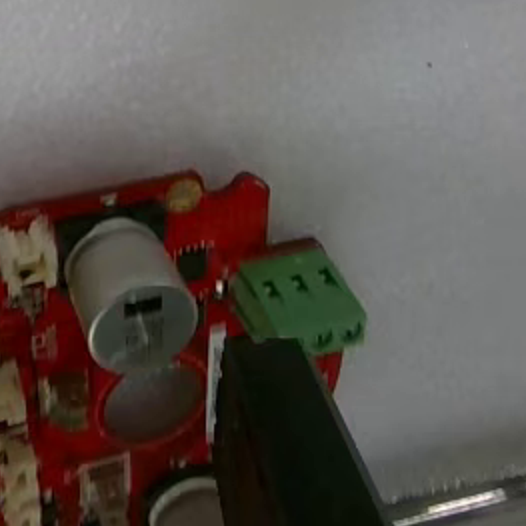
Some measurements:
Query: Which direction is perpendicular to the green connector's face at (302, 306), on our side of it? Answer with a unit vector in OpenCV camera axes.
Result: x=0.20, y=-0.46, z=-0.87
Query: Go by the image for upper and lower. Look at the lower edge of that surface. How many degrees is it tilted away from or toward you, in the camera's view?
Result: 25° toward me
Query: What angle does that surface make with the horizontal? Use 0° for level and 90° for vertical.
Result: 66°
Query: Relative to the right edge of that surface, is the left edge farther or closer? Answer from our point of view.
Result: closer
